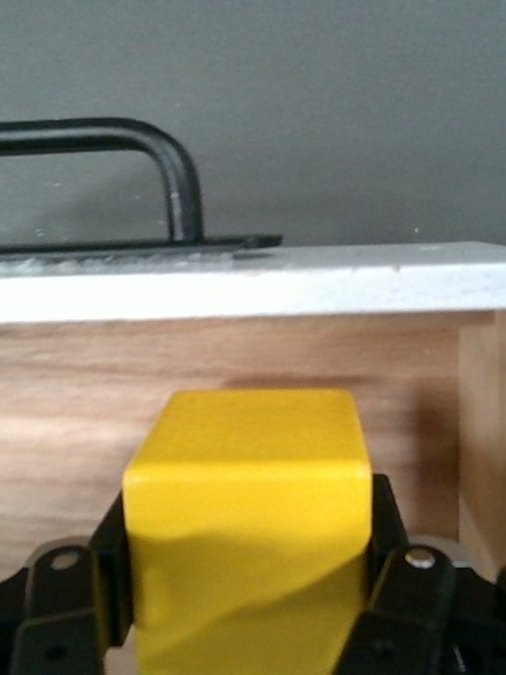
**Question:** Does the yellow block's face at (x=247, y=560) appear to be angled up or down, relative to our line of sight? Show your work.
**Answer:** Normal (right, down, forward): (-0.05, 0.21, -0.98)
Result: Down

